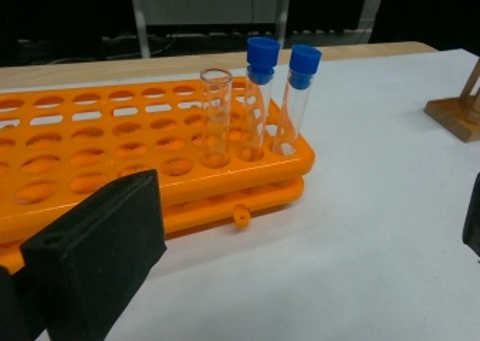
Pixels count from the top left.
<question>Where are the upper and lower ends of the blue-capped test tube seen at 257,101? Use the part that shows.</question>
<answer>265,37 and 250,160</answer>
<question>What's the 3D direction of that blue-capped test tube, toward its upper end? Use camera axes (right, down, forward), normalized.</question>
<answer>(0.06, -0.72, -0.69)</answer>
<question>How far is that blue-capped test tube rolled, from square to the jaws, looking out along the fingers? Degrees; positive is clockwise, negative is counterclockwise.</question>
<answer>10</answer>
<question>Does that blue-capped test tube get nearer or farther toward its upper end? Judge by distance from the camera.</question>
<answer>Nearer.</answer>
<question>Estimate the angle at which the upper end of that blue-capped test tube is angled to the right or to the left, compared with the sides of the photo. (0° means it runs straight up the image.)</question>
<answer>7 degrees to the right.</answer>
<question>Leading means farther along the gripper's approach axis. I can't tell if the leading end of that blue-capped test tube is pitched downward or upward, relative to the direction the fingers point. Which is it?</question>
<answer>Downward.</answer>
